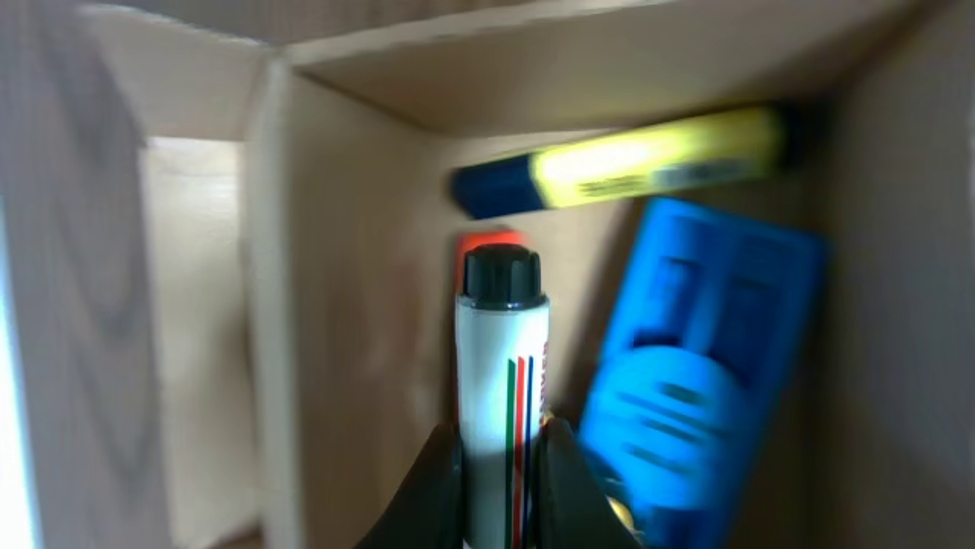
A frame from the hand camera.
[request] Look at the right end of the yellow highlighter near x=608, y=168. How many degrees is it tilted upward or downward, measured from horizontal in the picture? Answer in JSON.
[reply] {"direction": "up", "degrees": 11}
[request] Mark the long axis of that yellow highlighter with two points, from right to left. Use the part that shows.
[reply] x=789, y=134 and x=453, y=197
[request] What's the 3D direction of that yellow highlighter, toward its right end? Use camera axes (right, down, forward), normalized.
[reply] x=0.92, y=-0.11, z=-0.38
